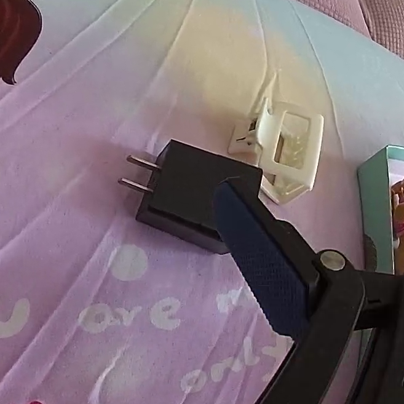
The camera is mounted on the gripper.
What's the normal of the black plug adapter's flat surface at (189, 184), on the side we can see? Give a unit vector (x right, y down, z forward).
[0.16, -0.32, -0.93]
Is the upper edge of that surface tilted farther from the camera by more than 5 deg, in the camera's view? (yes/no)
Yes.
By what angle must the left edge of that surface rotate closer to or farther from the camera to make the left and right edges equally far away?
Turn it farther from the camera by 8 deg.
